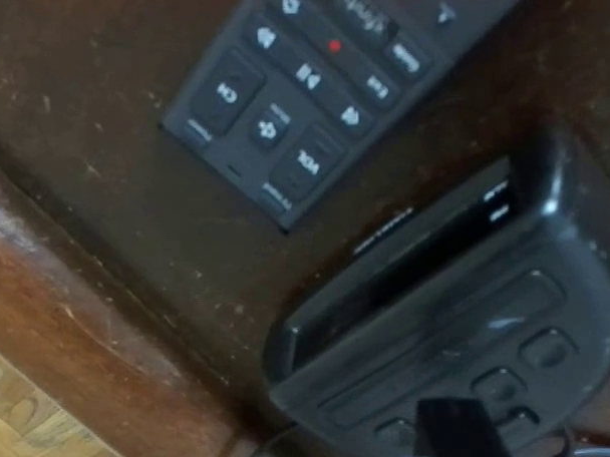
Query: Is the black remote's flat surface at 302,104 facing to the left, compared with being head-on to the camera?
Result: Yes
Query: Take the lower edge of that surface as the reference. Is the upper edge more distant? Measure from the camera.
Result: No
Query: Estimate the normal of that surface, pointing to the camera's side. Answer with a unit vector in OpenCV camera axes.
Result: (-0.25, 0.49, -0.83)
